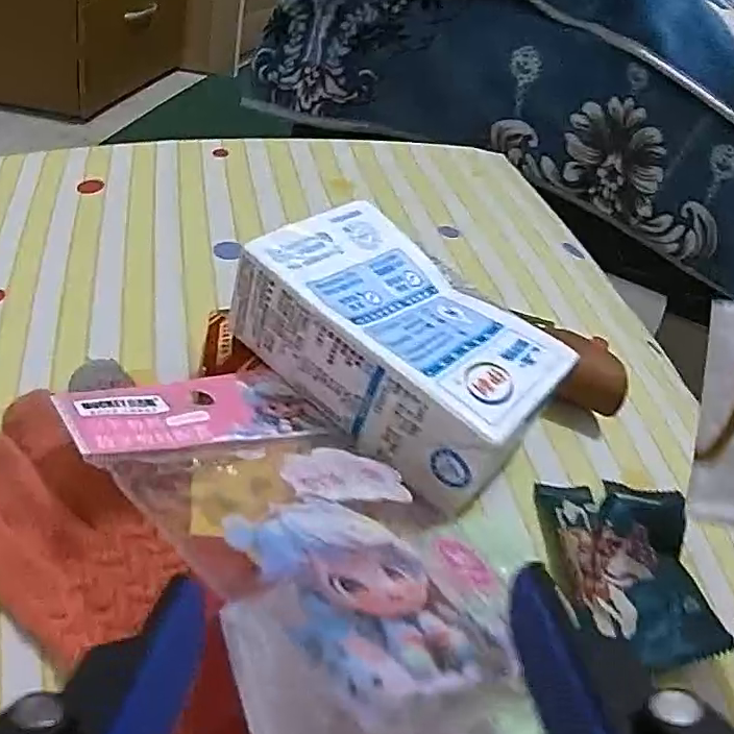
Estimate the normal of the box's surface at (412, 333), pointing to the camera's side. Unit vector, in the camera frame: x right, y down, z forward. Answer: [0.36, -0.68, -0.64]
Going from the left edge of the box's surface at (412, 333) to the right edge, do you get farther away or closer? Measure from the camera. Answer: farther away
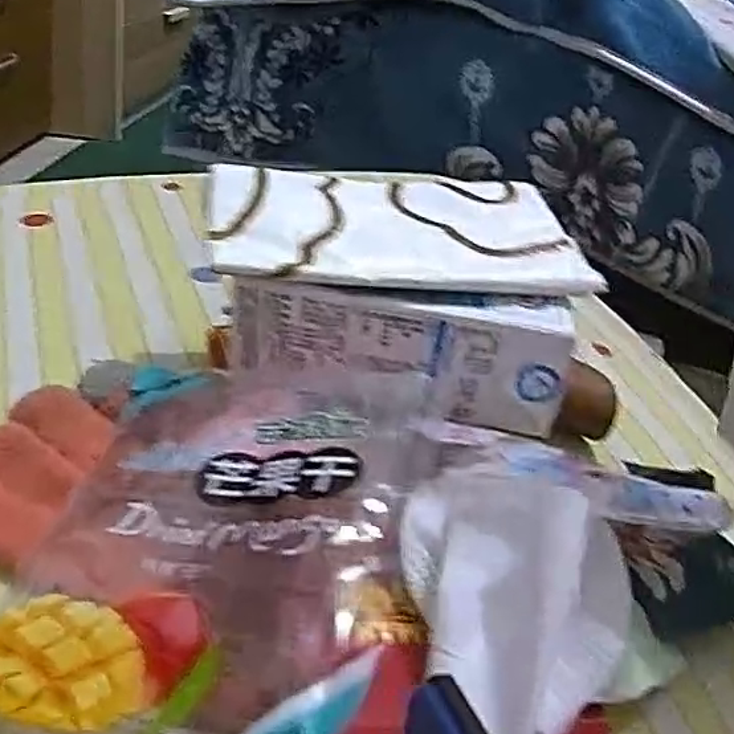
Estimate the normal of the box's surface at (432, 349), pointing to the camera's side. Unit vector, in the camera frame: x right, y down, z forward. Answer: [-0.05, 0.52, -0.85]
